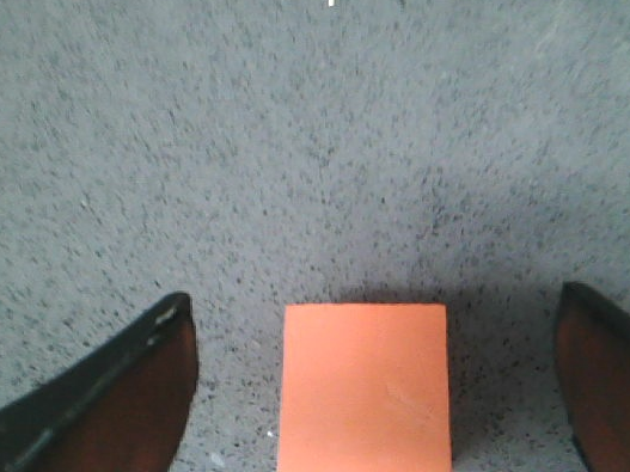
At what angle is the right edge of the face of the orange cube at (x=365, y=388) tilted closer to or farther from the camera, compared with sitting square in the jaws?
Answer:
Farther from the camera by 2°
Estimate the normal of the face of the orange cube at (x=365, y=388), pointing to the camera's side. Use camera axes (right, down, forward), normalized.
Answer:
(-0.08, -0.32, -0.94)
